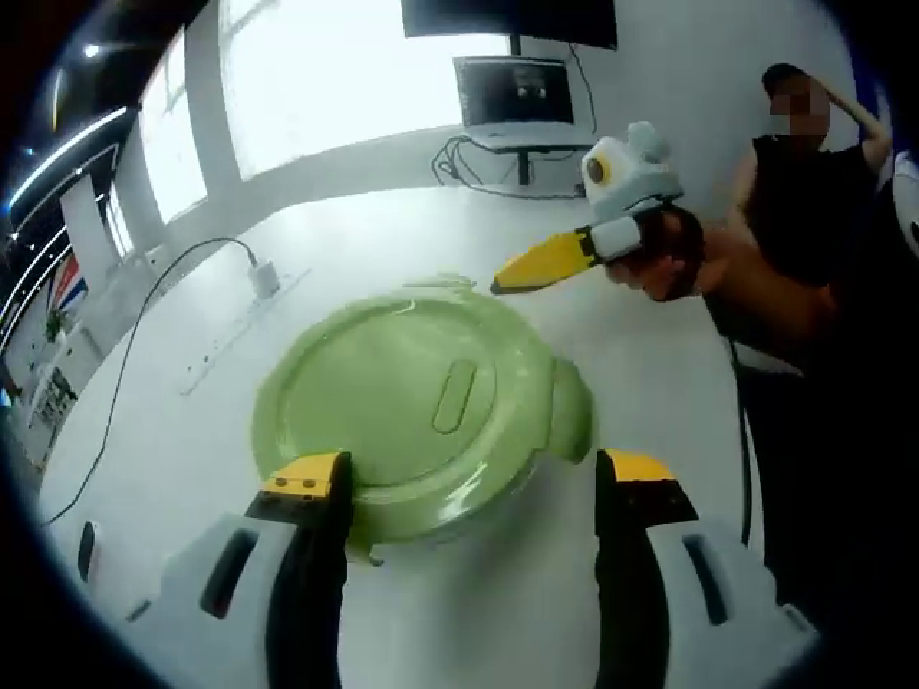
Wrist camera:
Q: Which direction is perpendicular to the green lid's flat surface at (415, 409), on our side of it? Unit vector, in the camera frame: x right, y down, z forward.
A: x=-0.13, y=-0.72, z=-0.68
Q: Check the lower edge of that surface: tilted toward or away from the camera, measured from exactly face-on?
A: Toward.
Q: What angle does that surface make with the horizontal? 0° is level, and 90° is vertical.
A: 1°.
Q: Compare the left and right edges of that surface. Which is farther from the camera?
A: Left.
